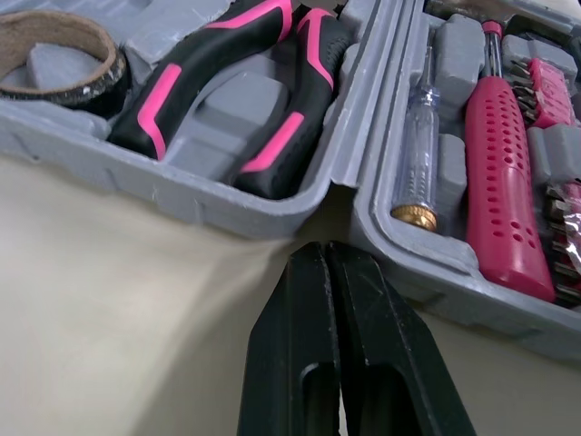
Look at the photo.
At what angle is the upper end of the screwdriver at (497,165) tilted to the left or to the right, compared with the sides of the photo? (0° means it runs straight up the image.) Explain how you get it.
Ends: upper (483,23); lower (509,301)
Result: Left by 5°
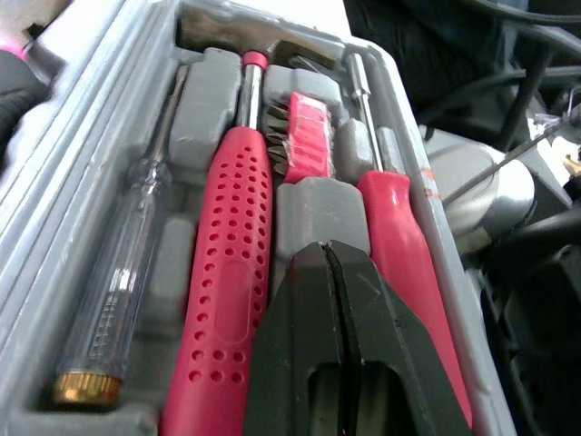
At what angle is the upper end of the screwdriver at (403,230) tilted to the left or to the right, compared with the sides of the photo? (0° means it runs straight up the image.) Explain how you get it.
Ends: upper (349,55); lower (462,426)
Result: Left by 17°
